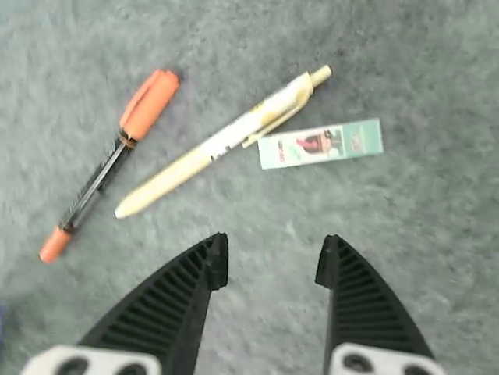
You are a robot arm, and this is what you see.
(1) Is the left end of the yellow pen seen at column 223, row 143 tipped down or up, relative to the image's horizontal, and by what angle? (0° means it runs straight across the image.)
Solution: 33 deg down
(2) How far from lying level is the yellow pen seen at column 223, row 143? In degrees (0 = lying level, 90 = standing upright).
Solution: 0 deg
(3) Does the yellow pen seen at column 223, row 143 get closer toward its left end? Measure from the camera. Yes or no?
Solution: No
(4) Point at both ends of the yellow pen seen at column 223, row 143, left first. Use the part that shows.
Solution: column 113, row 214 and column 332, row 72
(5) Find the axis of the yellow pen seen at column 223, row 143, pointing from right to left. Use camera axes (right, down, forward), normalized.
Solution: x=-0.83, y=0.51, z=0.22
